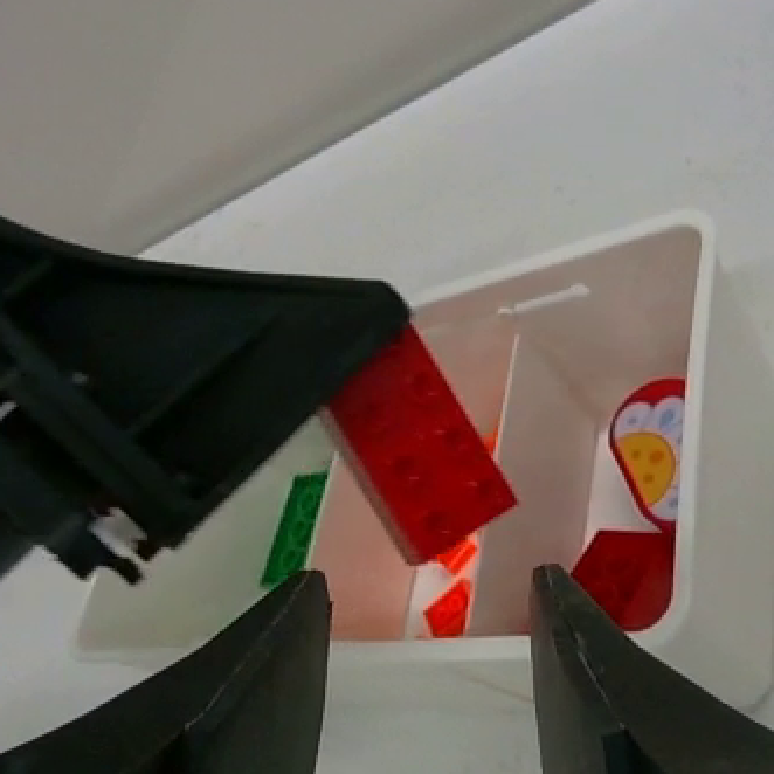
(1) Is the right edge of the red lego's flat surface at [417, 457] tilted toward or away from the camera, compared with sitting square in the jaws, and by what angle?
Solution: Away from the camera by 15°
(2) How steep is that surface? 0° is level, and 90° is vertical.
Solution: 60°
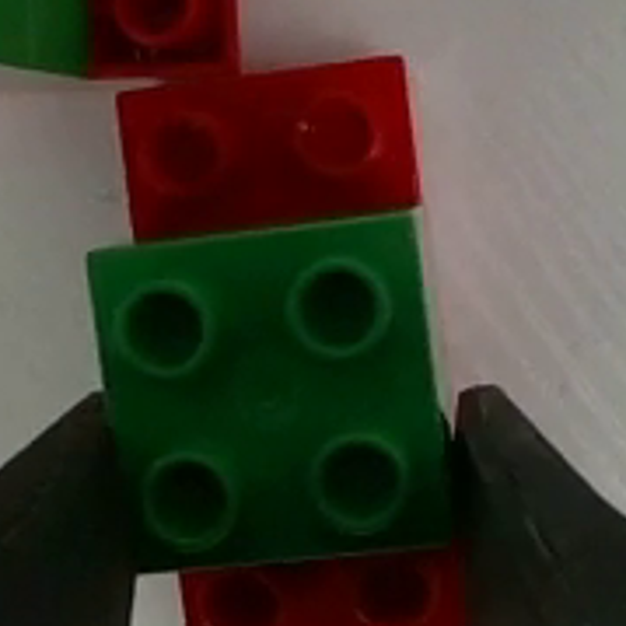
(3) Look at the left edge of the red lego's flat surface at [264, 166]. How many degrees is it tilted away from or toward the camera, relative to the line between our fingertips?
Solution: Away from the camera by 1°
